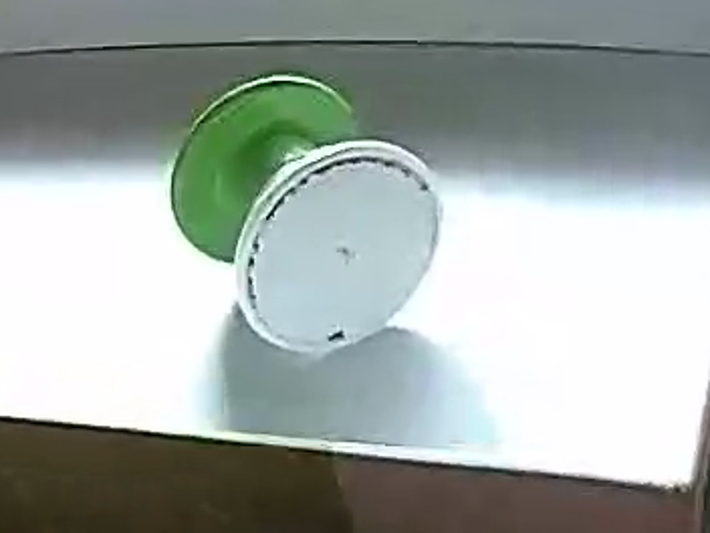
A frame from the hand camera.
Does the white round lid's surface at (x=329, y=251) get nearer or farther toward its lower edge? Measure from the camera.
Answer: farther
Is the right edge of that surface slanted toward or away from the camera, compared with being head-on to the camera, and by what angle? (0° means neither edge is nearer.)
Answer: away from the camera by 25 degrees
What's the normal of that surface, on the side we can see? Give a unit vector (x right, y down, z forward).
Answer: x=0.38, y=0.51, z=-0.78
